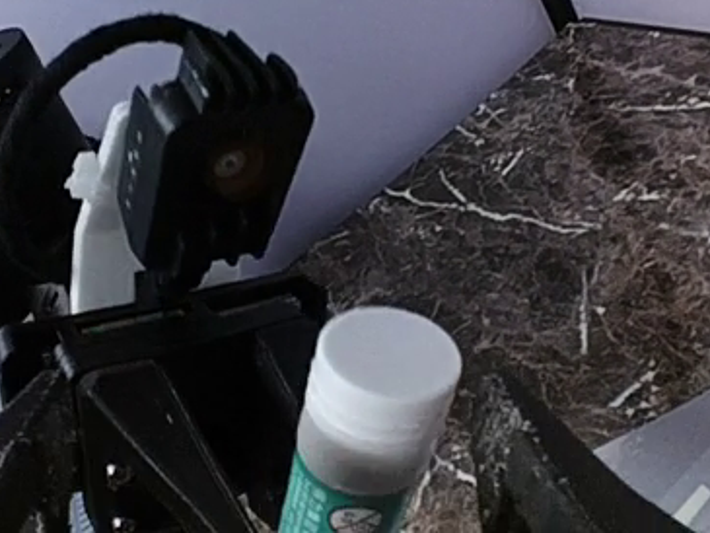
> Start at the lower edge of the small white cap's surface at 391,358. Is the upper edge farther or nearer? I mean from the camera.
Farther.
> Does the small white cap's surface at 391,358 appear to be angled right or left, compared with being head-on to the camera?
Right.
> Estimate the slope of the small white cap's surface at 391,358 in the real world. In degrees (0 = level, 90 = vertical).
36 degrees.
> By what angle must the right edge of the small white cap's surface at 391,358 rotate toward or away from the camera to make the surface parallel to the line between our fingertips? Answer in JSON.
{"turn": "toward", "degrees": 5}
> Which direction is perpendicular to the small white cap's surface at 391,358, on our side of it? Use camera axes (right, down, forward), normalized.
[0.15, -0.73, -0.67]
